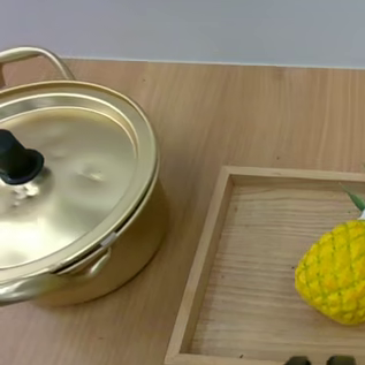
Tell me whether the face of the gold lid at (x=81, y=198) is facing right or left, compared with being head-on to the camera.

left

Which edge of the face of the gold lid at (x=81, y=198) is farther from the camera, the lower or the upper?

upper

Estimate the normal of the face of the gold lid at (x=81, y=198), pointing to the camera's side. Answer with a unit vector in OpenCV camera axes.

[-0.26, -0.61, -0.75]

